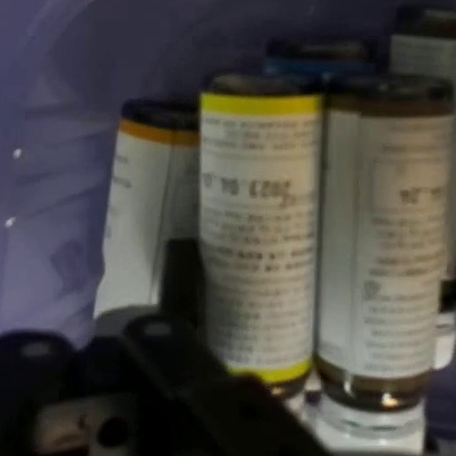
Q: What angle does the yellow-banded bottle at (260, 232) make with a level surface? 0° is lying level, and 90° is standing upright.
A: 1 deg
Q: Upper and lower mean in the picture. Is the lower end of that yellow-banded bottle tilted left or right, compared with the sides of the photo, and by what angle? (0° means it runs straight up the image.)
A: Left by 1 deg
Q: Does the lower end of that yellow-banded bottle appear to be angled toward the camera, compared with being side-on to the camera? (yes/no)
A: No
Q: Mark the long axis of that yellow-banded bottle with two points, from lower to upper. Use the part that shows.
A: (258, 395) and (261, 73)
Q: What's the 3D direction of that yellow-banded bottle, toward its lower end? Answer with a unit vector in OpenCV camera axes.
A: x=0.00, y=0.97, z=0.23
